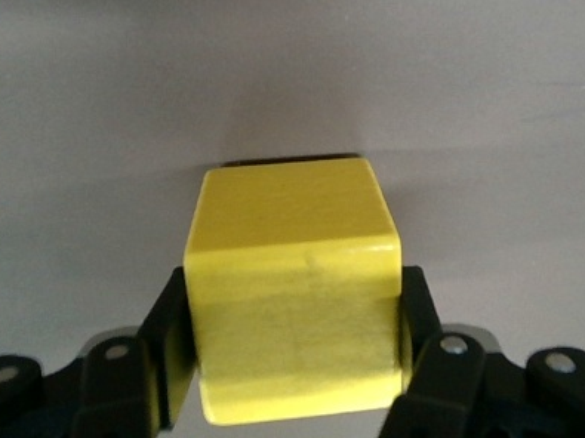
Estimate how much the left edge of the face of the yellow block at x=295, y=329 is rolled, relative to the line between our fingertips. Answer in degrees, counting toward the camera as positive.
2
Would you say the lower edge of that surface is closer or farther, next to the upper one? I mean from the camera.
farther
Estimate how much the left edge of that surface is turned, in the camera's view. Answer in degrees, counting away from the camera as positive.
0
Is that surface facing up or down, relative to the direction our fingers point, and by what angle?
down by 12°
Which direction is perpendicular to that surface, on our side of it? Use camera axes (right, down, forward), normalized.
(-0.02, 0.52, -0.85)
